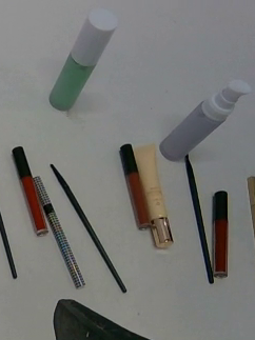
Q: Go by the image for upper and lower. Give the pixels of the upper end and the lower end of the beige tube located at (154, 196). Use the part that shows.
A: (143, 145) and (165, 247)
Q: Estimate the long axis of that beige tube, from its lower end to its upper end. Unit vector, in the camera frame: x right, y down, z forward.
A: (-0.19, -0.85, 0.50)
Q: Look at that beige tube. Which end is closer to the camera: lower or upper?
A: lower
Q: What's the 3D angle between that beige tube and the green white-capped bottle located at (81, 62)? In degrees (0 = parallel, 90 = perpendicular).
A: 89 degrees
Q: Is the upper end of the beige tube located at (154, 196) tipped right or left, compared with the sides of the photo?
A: left
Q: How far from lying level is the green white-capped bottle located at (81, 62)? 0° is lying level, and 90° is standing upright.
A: 89 degrees
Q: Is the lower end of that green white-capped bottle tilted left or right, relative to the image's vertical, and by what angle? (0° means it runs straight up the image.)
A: 28 degrees left
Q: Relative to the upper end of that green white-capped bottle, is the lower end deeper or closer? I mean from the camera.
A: deeper
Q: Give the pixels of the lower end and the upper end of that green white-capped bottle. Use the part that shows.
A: (56, 108) and (108, 10)
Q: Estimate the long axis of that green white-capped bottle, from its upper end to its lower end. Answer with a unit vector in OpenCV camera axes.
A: (-0.46, 0.51, 0.73)
